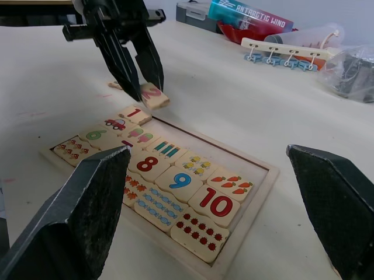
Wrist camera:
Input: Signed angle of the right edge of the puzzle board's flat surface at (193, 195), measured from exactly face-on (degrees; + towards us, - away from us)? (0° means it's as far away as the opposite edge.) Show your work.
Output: Normal (right, down, forward): (0.07, -0.79, -0.60)
Result: -7
